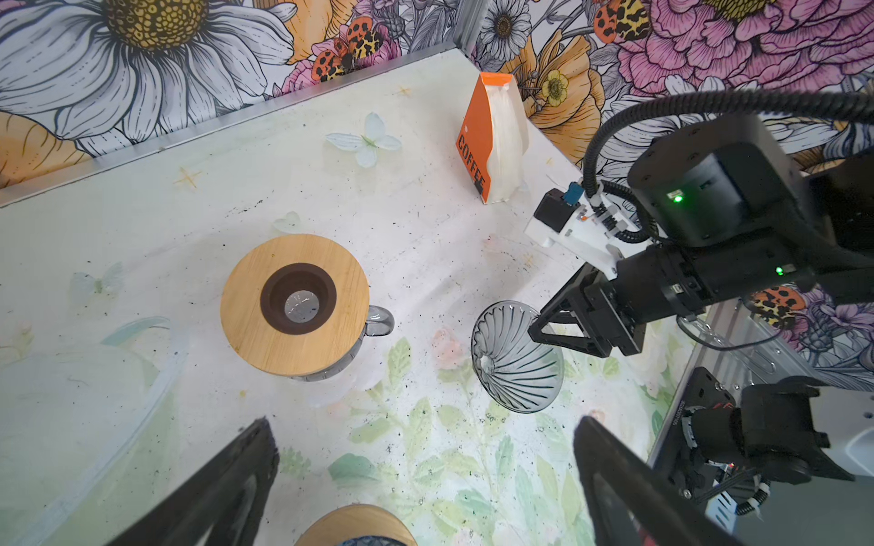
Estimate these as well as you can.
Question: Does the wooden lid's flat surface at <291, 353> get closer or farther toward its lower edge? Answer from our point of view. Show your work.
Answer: Normal (right, down, forward): (0.29, -0.41, -0.87)
Result: Closer.

